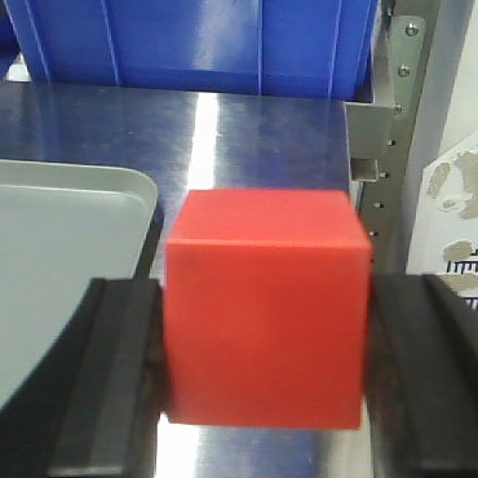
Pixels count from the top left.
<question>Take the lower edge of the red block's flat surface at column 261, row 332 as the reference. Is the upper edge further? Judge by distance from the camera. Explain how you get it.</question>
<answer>Normal (right, down, forward): (-0.03, 0.38, -0.93)
Result: No.</answer>
